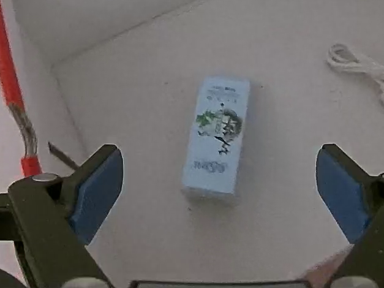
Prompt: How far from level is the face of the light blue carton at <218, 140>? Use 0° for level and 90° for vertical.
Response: 4°.

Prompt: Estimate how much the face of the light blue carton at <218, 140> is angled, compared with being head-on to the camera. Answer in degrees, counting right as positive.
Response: 0

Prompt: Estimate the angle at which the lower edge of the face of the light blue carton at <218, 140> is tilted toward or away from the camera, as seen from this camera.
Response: 19° toward the camera.

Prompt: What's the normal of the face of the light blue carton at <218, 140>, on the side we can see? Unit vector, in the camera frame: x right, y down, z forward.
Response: [-0.06, -0.32, -0.95]

